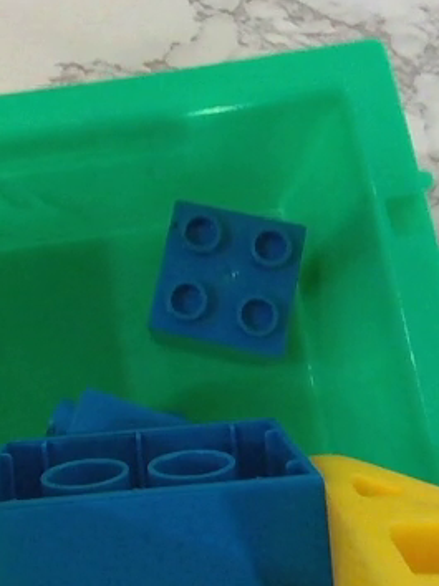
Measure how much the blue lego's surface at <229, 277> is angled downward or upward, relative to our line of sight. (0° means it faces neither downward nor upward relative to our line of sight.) Up by 7°.
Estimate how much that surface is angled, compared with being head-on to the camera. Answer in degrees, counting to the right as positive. 1
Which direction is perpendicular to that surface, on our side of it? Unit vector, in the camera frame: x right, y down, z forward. (0.00, -0.10, -1.00)
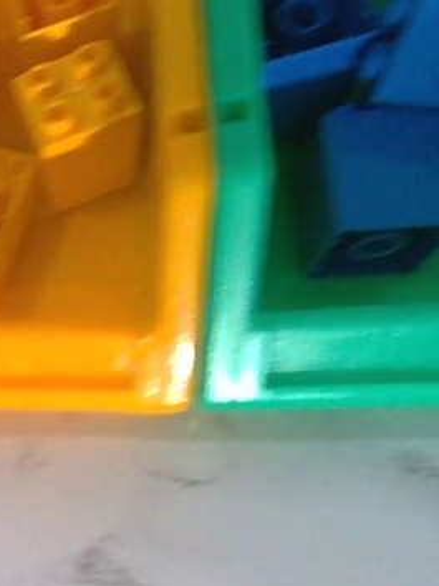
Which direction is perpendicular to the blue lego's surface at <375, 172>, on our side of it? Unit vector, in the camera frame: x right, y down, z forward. (0.13, -0.40, -0.91)
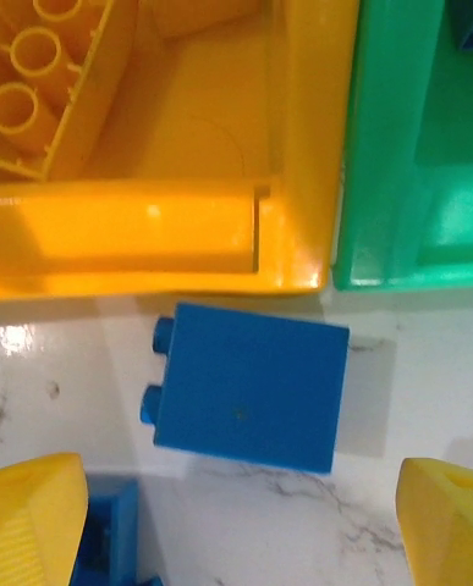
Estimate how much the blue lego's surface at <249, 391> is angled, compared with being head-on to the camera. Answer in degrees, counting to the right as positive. -1
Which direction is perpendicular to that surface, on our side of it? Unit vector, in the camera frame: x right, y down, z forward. (-0.04, -0.13, -0.99)
